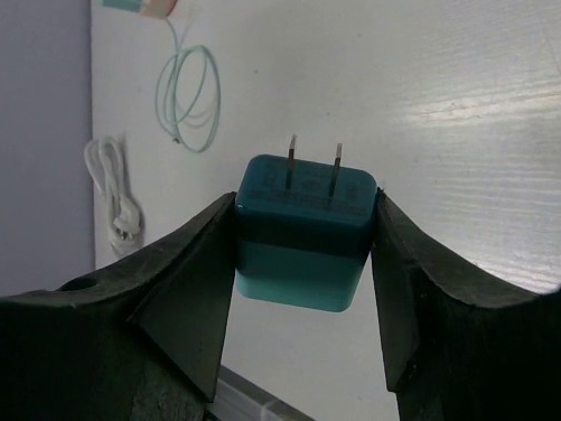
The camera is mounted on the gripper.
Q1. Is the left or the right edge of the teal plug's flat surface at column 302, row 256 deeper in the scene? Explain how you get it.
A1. Normal (right, down, forward): x=-0.14, y=0.72, z=-0.68
Result: left

